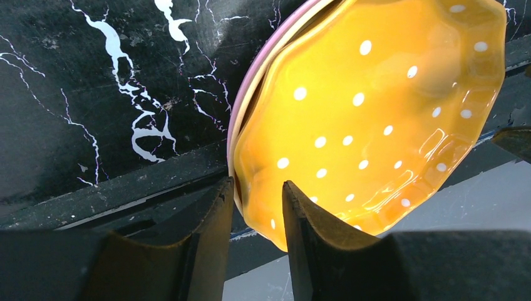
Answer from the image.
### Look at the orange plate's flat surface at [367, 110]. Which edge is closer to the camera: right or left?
left

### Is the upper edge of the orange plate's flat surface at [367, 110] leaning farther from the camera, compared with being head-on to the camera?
no

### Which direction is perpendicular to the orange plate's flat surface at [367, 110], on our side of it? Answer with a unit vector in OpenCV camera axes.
x=0.37, y=0.50, z=-0.78

